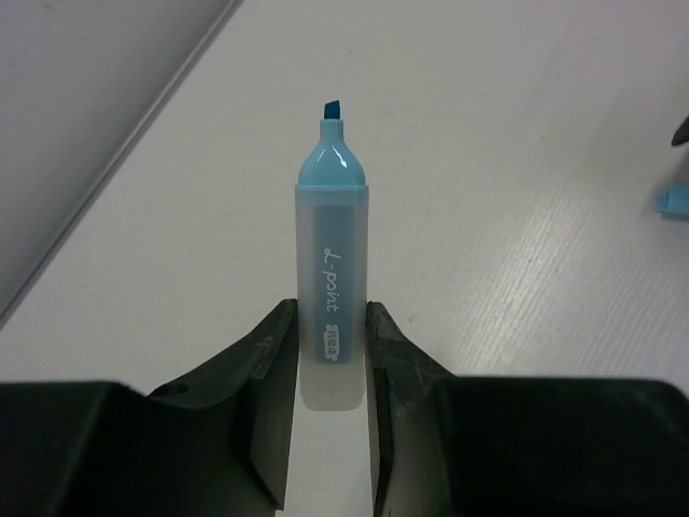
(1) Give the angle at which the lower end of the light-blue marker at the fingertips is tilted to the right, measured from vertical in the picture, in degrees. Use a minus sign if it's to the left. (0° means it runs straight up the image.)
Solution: 0
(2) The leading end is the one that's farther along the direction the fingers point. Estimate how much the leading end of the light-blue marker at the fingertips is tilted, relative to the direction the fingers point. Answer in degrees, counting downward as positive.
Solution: -54
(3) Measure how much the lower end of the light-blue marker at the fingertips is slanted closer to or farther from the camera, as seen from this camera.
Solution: Farther by 16 degrees.
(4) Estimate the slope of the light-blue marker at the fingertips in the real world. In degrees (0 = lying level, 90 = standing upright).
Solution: 34 degrees.
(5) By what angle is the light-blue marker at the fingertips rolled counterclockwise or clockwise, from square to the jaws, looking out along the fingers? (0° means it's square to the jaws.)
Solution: CW by 2 degrees.
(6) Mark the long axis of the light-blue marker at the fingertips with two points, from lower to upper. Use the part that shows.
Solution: column 330, row 408 and column 332, row 101
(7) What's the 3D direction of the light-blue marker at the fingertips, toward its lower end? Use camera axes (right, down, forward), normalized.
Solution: [-0.01, 0.97, 0.24]
